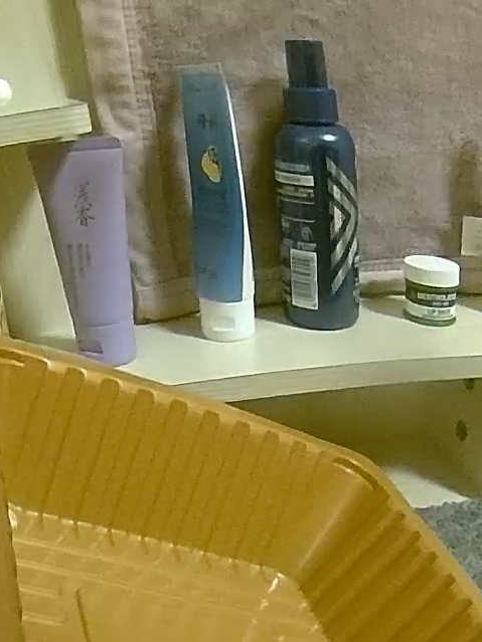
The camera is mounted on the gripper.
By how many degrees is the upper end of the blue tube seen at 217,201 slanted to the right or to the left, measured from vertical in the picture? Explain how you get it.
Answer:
Ends: upper 201,65; lower 227,340
Result: left by 5°
